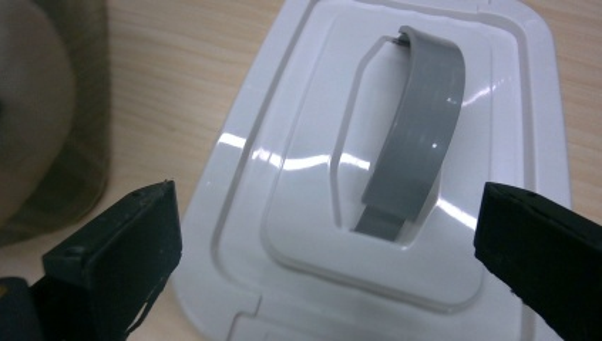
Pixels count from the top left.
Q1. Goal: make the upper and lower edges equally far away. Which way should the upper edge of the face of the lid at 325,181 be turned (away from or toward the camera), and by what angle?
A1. turn it toward the camera by 24 degrees

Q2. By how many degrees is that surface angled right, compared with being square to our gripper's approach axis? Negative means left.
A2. 1

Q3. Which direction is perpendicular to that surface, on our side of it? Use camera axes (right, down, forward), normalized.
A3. x=0.02, y=-0.44, z=-0.90

